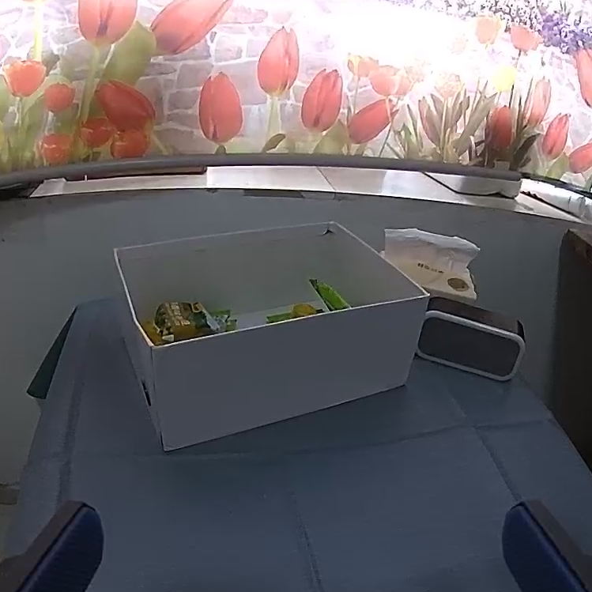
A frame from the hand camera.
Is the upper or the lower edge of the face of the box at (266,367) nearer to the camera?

upper

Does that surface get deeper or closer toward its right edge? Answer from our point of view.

deeper

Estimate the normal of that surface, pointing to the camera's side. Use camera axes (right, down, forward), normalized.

[0.45, 0.47, -0.76]

